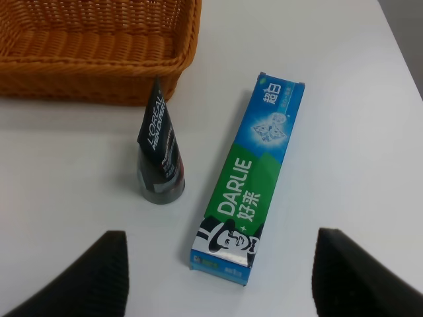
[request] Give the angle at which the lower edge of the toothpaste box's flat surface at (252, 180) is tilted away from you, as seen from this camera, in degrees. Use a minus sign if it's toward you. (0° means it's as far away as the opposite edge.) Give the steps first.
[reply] Normal (right, down, forward): [-0.01, -0.58, -0.81]
Result: -33
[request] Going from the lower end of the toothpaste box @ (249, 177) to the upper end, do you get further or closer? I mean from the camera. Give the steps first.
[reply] Ends: upper (282, 77); lower (217, 277)
Axis, lower to upper (right, down, forward): [0.31, -0.77, 0.55]
Result: further
